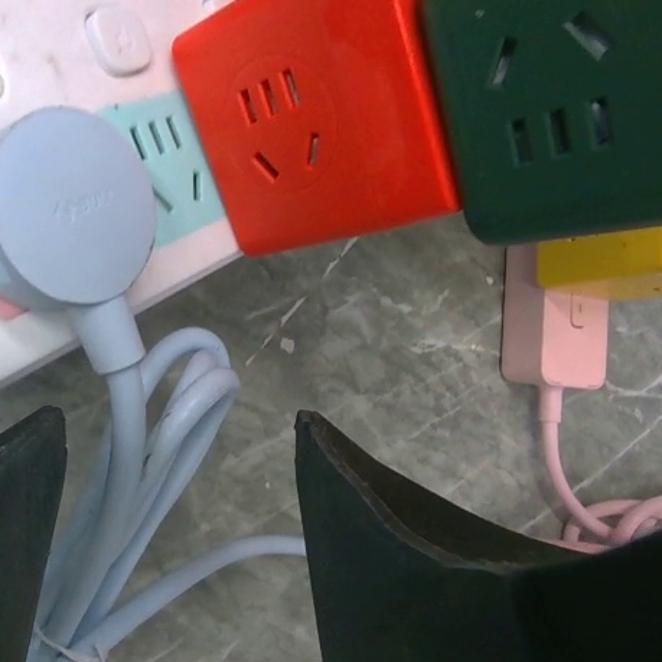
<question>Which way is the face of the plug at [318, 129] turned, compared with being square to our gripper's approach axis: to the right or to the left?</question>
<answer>Left</answer>
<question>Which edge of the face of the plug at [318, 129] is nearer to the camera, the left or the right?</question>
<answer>Right</answer>
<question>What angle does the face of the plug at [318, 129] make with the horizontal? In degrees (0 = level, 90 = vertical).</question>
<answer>69 degrees</answer>
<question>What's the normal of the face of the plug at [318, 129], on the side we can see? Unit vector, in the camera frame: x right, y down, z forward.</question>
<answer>[-0.48, 0.42, -0.77]</answer>
